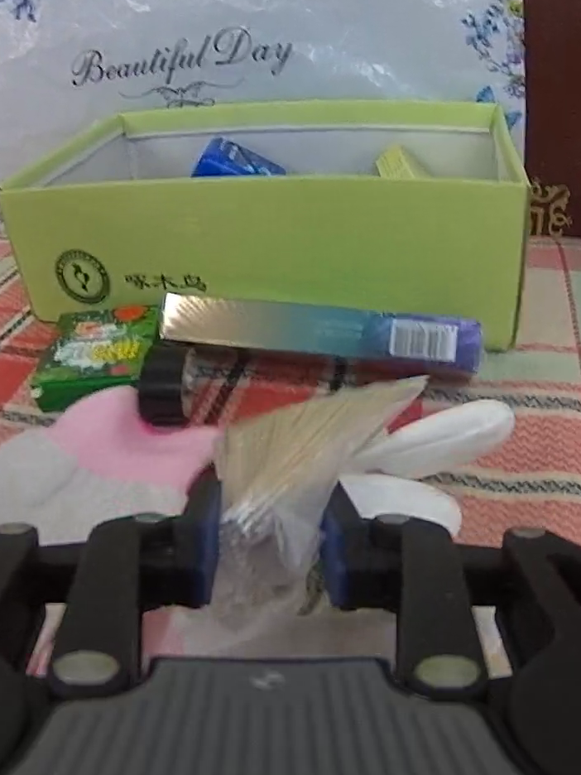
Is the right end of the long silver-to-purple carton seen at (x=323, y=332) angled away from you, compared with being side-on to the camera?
No

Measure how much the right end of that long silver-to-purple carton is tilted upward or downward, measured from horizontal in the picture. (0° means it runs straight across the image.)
6 deg downward

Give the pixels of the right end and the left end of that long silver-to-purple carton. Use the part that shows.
(x=483, y=350) and (x=162, y=314)

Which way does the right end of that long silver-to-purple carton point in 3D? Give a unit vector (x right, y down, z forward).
(0.96, 0.13, -0.25)

